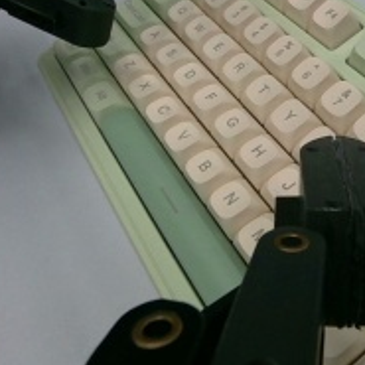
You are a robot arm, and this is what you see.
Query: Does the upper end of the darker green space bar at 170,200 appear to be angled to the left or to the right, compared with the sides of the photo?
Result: left
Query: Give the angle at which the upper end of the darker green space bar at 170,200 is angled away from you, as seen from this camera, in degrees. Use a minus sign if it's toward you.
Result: 39
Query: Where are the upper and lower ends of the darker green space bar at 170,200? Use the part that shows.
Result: 110,108 and 229,290
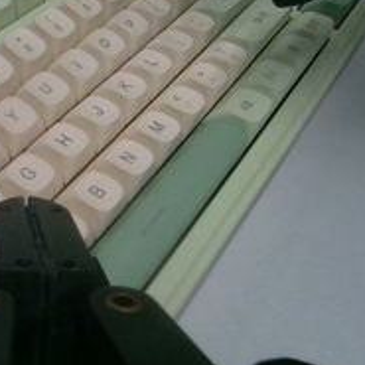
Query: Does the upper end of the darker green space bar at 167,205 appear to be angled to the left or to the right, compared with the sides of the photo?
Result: right
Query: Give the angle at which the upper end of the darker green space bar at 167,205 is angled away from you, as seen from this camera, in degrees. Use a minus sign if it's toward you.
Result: 45
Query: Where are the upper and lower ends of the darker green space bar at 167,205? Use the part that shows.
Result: 232,123 and 108,279
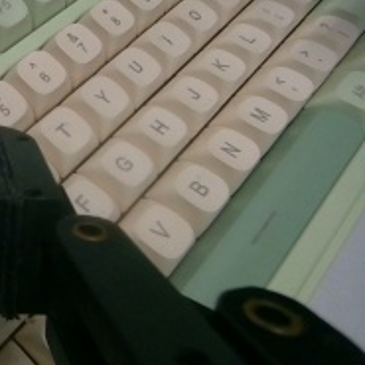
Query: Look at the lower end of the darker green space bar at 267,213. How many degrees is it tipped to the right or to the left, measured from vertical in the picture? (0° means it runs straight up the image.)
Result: left by 40 degrees
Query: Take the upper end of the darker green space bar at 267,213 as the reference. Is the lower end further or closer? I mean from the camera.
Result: closer
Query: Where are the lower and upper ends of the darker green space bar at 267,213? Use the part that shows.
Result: 194,301 and 350,114
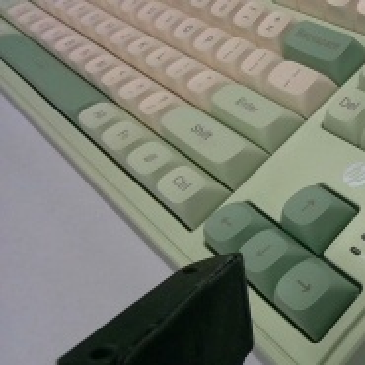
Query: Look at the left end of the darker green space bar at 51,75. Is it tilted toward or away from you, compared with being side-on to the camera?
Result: away
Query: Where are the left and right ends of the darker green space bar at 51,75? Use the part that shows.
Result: 5,31 and 90,113
